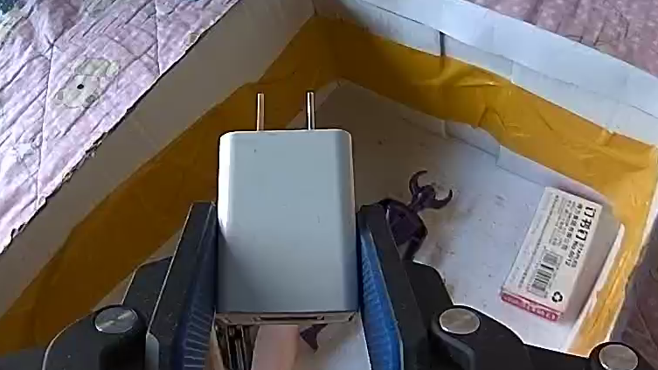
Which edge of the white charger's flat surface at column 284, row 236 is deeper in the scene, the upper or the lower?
The upper edge
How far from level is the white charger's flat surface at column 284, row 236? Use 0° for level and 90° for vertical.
16°
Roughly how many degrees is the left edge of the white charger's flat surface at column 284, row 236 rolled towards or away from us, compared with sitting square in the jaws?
Away from us by 3°
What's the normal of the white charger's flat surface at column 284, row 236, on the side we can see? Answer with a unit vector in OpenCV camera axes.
[0.03, -0.30, -0.95]
